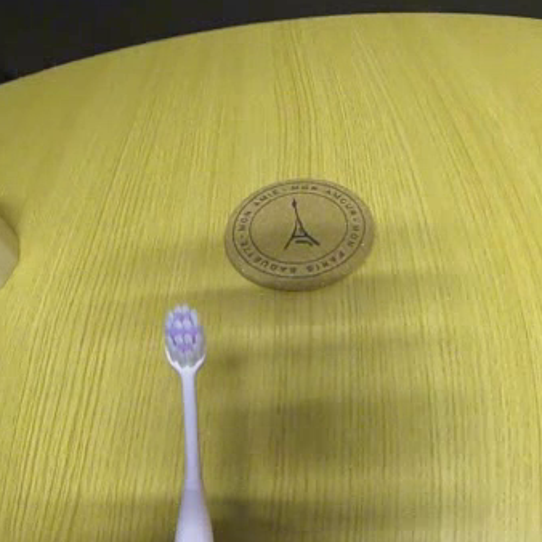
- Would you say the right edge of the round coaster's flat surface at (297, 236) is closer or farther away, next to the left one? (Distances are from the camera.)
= Closer.
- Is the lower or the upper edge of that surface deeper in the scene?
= Upper.
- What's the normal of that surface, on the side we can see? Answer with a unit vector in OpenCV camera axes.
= x=-0.19, y=-0.59, z=-0.78
